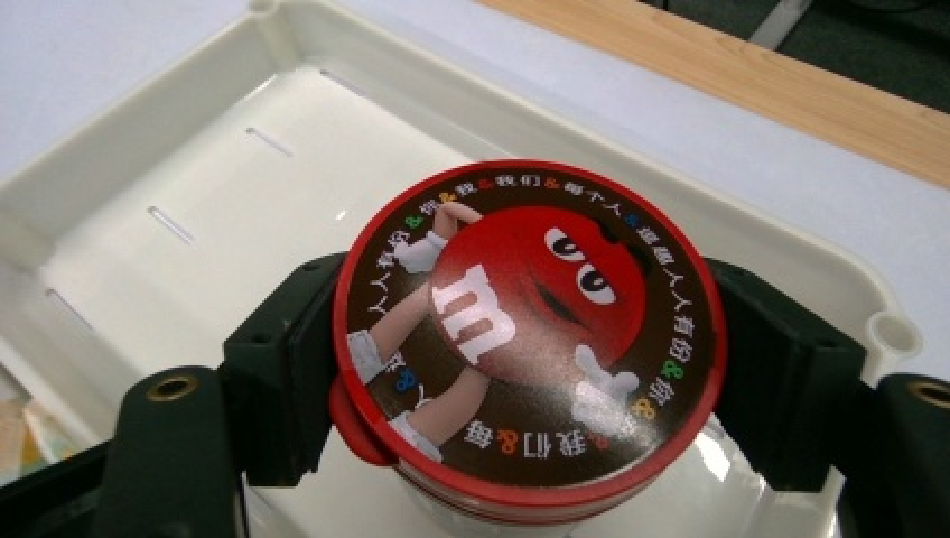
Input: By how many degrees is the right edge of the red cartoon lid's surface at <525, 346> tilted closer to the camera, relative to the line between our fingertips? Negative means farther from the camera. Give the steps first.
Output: Normal (right, down, forward): (0.02, -0.53, -0.85)
Line between the fingertips: (1.00, 0.01, 0.01)
Result: -1
